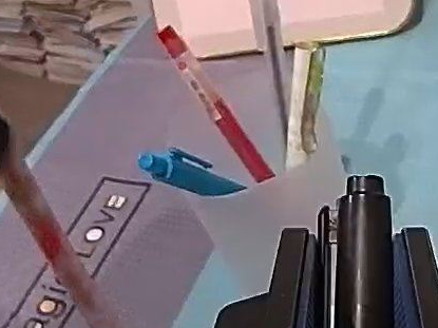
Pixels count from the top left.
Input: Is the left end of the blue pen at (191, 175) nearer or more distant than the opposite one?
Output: nearer
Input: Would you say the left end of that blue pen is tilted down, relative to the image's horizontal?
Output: no
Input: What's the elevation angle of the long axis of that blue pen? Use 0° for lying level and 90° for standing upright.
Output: 59°
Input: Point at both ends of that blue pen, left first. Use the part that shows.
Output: (138, 158) and (244, 192)
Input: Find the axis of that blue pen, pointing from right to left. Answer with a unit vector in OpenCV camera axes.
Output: x=-0.60, y=-0.21, z=-0.77
